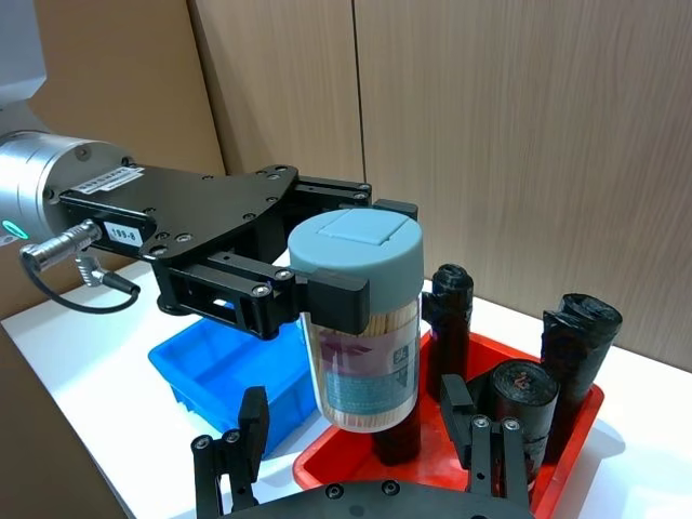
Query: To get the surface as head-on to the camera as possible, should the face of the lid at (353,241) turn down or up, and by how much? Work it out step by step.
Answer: Normal (right, down, forward): (-0.08, -0.85, -0.52)
Result: turn it down by 61 deg
